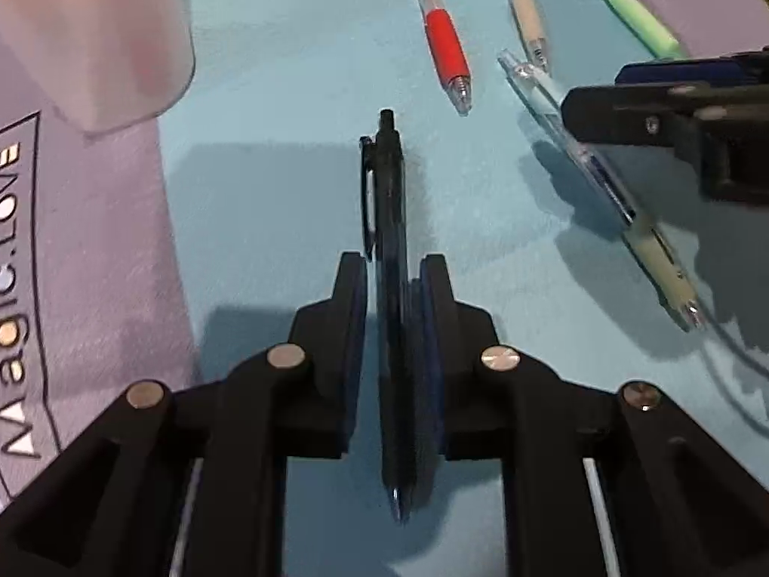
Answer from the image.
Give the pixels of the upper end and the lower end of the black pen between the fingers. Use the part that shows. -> (378, 110) and (406, 522)
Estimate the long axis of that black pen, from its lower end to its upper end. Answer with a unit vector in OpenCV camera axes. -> x=-0.06, y=-0.97, z=0.24
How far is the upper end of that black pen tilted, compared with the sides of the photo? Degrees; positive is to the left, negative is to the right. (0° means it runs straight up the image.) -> 4
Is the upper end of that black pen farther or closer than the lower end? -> Farther.
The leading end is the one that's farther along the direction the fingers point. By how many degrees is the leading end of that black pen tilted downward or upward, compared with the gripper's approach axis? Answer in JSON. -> {"direction": "up", "degrees": 44}
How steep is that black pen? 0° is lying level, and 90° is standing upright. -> 2 deg.
